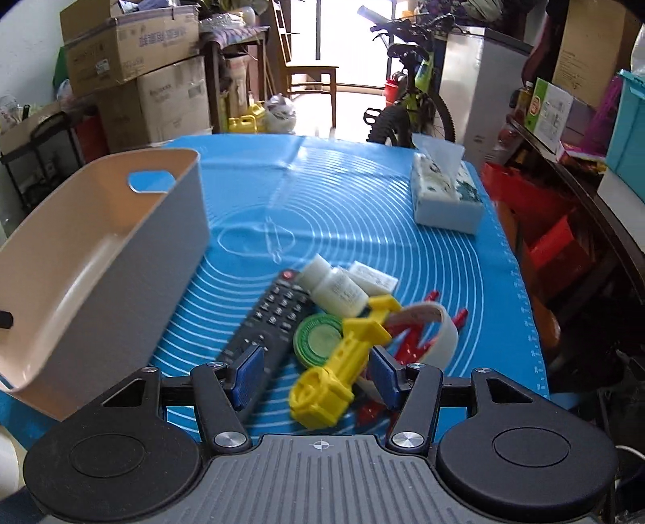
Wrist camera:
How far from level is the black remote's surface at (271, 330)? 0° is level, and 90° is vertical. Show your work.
Normal (right, down, forward): (0.06, -0.76, -0.65)
Up: (0.02, -0.71, -0.70)
Result: 4 degrees
